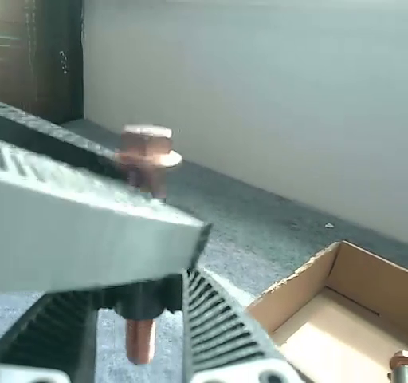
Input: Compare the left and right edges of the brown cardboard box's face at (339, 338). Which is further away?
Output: Right.
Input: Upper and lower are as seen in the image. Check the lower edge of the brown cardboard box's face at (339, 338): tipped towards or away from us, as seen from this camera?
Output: Towards.
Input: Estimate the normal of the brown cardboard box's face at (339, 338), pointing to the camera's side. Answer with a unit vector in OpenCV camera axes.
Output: [0.11, -0.89, -0.44]
